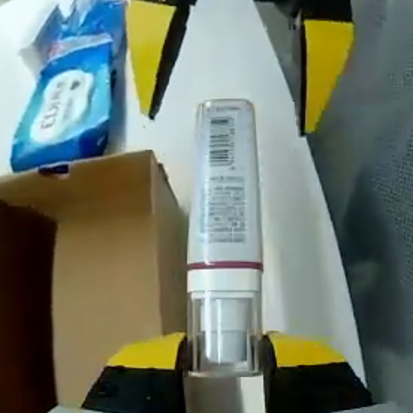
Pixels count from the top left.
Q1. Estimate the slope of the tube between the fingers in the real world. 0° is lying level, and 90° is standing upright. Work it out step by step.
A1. Ends: upper (227, 100); lower (225, 376)
Axis, lower to upper (right, down, forward): x=0.03, y=-0.94, z=0.35
Up: x=-0.10, y=-0.41, z=-0.91
Result: 4°

